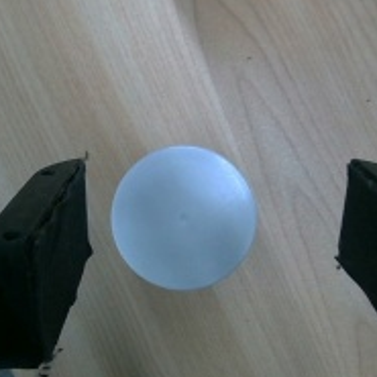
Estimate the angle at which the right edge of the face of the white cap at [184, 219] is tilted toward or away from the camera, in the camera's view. toward the camera by 2 degrees
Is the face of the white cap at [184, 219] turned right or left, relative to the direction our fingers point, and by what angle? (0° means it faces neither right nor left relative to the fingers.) left by 4 degrees
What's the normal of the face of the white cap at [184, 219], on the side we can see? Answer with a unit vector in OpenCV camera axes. (-0.03, -0.05, -1.00)
